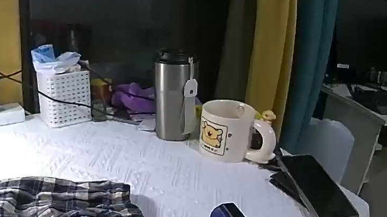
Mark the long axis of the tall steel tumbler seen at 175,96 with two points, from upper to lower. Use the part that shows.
174,51 and 174,141
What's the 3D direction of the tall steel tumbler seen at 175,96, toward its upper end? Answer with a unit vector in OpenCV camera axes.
x=0.03, y=-0.94, z=-0.34
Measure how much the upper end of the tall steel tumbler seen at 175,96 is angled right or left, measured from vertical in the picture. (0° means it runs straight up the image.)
0 degrees
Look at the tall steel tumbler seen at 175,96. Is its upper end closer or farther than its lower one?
Closer
